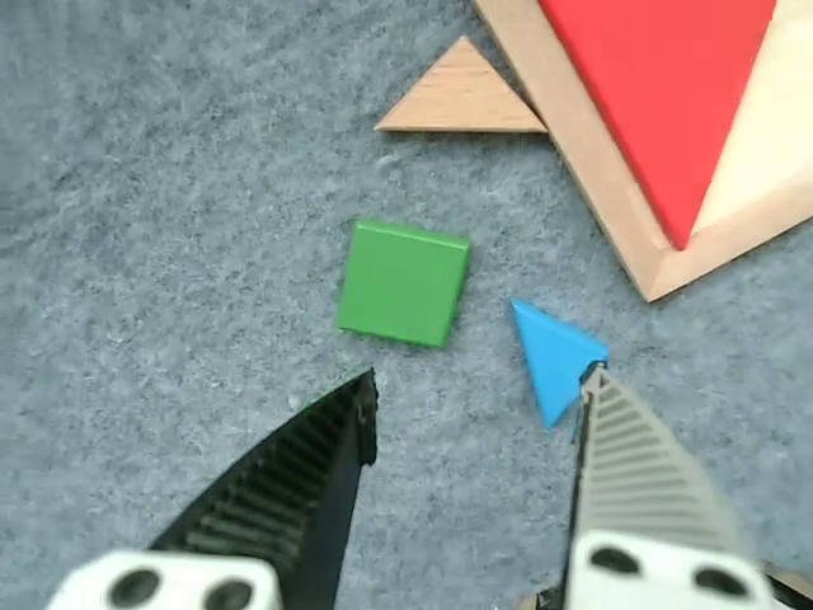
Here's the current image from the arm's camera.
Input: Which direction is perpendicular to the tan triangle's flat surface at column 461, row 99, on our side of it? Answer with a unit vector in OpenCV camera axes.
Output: (-0.06, 0.35, -0.94)
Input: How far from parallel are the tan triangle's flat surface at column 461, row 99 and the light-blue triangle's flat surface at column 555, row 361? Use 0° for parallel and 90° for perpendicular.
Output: 2 degrees
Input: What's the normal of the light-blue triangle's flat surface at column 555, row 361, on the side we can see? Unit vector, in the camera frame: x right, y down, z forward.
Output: (-0.07, 0.33, -0.94)
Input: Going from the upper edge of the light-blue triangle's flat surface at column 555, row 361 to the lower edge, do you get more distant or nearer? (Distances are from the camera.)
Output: More distant
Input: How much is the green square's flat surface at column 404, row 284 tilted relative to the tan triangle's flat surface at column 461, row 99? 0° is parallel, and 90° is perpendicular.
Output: 1 degree
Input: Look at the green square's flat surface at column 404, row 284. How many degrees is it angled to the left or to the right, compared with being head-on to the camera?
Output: To the left by 4 degrees
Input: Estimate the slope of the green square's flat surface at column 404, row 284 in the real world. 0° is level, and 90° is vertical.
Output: 2 degrees
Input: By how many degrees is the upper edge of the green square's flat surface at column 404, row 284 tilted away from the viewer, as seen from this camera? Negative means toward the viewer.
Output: -17
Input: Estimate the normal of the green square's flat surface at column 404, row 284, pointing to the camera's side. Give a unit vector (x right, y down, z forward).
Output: (-0.06, 0.33, -0.94)
